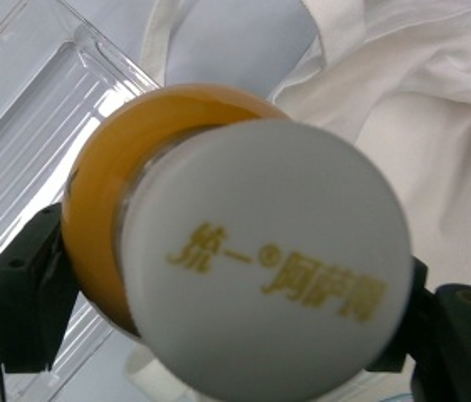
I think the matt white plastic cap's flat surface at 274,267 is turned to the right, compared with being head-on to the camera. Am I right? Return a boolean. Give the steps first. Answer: Normal (right, down, forward): [0.25, 0.03, -0.97]
Result: True
